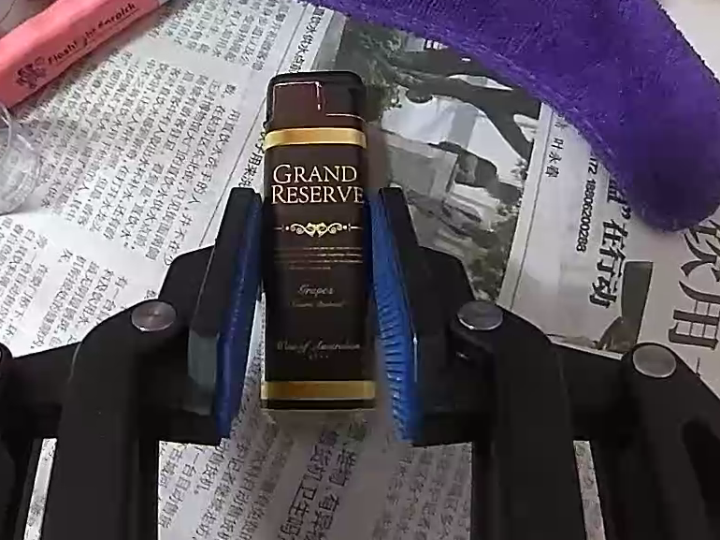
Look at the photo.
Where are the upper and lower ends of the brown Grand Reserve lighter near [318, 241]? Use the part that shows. [311, 72] and [325, 409]
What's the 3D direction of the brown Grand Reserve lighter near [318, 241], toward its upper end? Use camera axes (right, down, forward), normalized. (-0.06, -0.99, 0.15)
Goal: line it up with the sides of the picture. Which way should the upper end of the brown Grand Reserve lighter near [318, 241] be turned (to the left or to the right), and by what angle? Turn it to the right by 2°.
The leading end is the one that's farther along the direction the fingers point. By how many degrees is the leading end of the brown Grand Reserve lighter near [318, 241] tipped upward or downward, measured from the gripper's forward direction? Upward by 46°.
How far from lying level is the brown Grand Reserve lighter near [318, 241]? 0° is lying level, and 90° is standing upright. 4°.
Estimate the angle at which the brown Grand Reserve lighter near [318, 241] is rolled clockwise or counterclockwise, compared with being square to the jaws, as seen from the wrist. Counterclockwise by 3°.
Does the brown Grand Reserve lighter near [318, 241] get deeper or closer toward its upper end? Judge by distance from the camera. Deeper.
